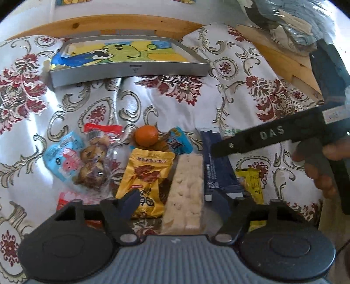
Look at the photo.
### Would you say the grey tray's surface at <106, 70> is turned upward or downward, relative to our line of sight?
downward

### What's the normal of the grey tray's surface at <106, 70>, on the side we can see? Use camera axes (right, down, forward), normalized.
x=0.35, y=0.81, z=-0.47

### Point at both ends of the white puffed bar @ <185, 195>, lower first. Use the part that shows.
<178, 237> and <192, 153>

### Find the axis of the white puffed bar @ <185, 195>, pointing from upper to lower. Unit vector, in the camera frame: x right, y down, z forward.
x=-0.16, y=0.46, z=-0.87

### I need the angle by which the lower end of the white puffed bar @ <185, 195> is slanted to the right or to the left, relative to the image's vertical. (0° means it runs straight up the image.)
9 deg to the left

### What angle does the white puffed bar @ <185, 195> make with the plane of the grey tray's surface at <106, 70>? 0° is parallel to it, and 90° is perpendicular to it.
46 deg

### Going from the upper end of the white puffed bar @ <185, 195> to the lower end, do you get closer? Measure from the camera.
yes

